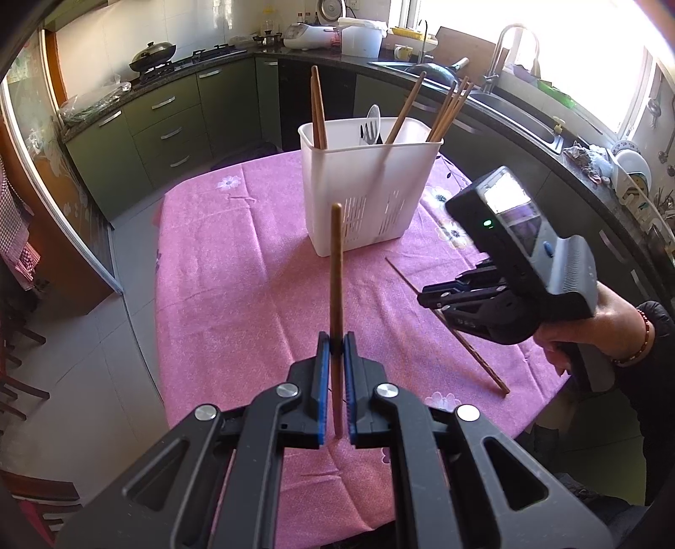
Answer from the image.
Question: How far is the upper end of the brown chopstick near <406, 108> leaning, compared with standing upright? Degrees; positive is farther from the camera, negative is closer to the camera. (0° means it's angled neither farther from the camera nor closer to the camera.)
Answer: 6

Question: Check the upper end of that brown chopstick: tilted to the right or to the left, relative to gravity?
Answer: Right.

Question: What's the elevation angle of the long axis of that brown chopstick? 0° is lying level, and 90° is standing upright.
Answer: 76°.

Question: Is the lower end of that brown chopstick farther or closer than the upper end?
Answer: Farther.

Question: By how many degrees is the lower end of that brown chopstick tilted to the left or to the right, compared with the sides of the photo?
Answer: 27° left.

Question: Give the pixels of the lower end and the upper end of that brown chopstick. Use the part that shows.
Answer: <388, 145> and <424, 71>

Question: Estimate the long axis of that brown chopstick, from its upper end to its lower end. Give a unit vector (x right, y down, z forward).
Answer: [-0.30, 0.55, 0.78]

